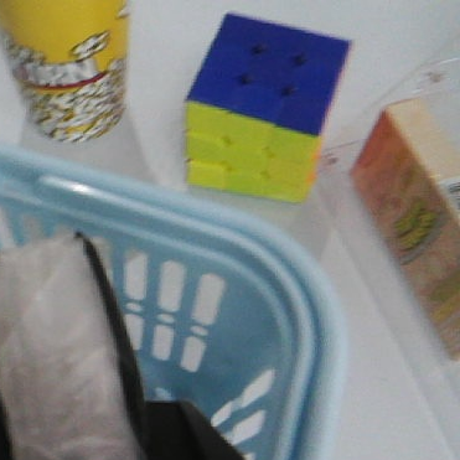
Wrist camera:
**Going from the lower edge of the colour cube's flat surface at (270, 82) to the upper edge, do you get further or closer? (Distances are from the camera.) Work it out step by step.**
Normal (right, down, forward): (0.15, -0.51, -0.85)
Result: further

